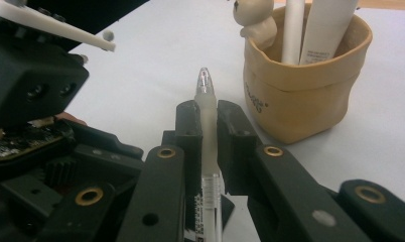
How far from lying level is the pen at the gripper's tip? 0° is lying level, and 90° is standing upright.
18 deg

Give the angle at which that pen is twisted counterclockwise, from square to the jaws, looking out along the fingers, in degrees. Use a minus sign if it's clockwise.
1

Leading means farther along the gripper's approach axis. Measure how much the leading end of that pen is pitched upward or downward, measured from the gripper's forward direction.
Up by 49 deg

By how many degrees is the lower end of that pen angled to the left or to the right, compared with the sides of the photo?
Right by 3 deg

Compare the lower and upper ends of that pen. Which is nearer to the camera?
Lower

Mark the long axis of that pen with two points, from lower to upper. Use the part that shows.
column 213, row 241 and column 204, row 67

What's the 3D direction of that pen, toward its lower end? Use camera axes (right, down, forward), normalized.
(0.04, 0.92, -0.40)

